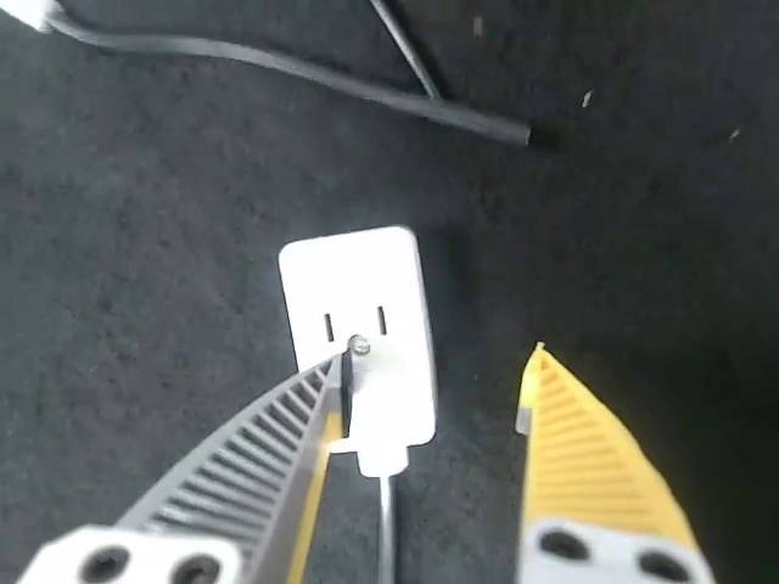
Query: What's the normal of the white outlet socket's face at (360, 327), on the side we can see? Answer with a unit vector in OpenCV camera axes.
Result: [-0.10, 0.08, -0.99]
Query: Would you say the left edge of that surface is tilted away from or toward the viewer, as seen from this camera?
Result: Away from the viewer.
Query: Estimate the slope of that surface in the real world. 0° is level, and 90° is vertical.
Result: 2 degrees.
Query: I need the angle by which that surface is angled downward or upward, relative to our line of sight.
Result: 9 degrees downward.
